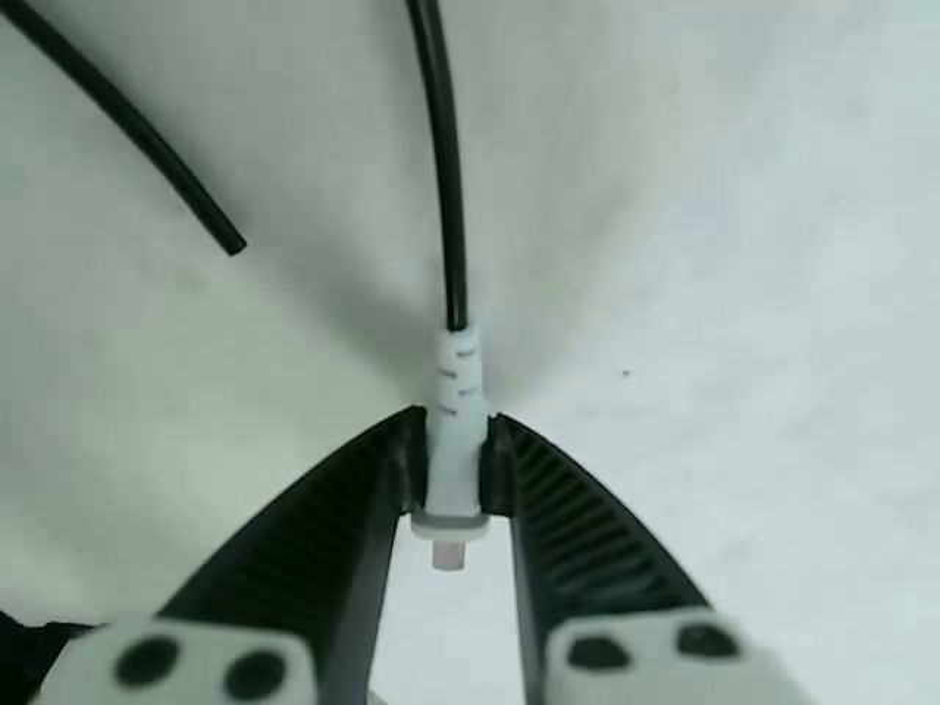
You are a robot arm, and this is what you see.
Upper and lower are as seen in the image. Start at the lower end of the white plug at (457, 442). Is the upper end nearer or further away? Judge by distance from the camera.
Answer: Nearer.
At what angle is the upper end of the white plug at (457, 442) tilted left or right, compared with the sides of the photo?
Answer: Right by 4 deg.
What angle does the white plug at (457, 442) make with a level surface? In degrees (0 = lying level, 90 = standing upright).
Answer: 15 deg.
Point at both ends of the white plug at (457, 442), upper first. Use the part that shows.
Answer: (465, 323) and (448, 569)
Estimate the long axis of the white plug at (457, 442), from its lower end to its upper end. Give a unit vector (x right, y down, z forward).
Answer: (0.07, -0.91, -0.41)
